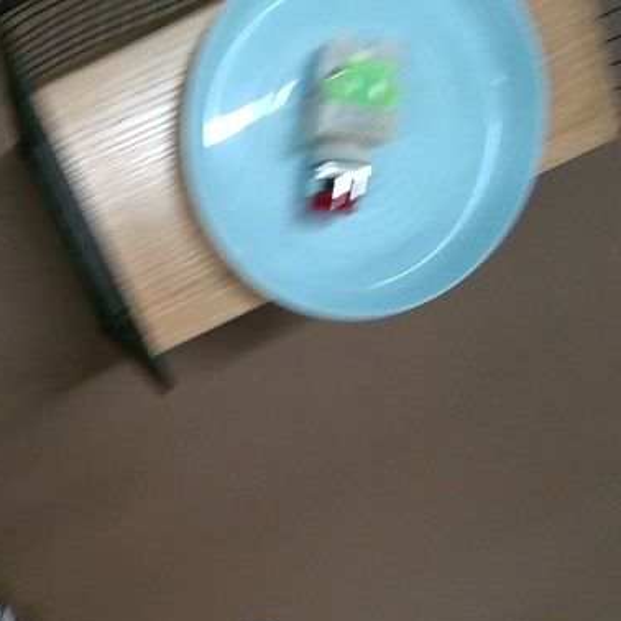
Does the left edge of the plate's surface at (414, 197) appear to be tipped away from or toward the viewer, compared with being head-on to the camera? Toward
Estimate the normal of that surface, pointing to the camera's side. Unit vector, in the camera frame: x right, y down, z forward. (0.42, 0.09, -0.90)
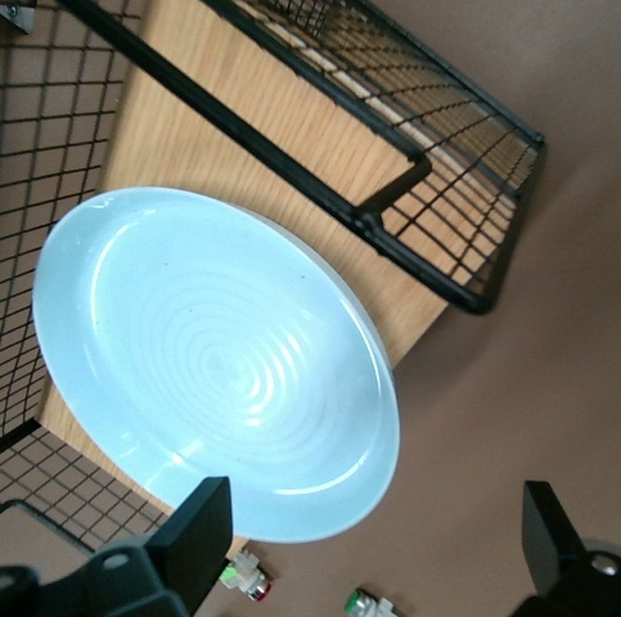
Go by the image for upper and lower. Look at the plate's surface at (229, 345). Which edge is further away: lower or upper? Lower
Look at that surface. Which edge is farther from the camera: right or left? Left
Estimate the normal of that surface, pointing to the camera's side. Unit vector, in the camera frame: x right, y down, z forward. (-0.43, 0.43, -0.79)
